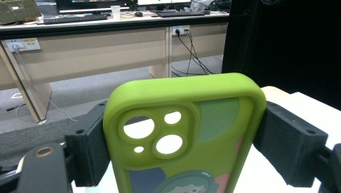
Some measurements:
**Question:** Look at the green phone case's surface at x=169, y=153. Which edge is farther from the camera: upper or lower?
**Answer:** the lower edge

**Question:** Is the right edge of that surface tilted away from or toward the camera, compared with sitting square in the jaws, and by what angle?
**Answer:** away from the camera by 10°

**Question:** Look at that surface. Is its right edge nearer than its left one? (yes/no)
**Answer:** no

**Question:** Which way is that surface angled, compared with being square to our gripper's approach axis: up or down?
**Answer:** down

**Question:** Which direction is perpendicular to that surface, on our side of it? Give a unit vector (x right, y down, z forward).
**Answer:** (0.18, 0.47, -0.86)

